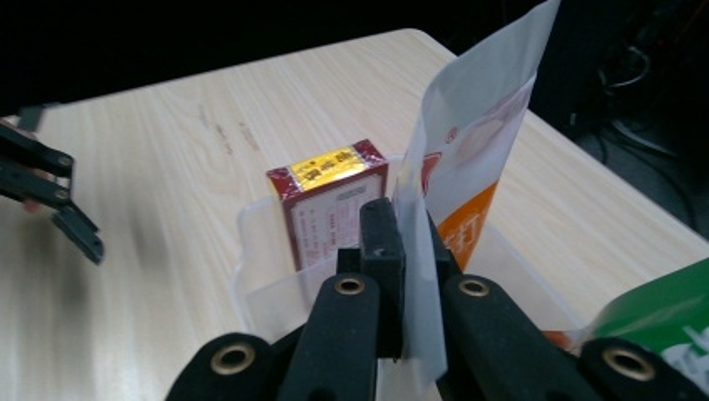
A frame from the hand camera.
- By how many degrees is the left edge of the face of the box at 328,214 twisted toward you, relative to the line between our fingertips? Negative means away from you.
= 26
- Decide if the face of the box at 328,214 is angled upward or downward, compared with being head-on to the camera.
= down
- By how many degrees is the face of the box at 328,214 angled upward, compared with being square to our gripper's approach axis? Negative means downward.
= -32
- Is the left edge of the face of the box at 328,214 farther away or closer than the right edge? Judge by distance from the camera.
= closer
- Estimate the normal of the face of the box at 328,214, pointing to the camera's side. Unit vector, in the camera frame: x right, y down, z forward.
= [0.43, 0.69, -0.58]
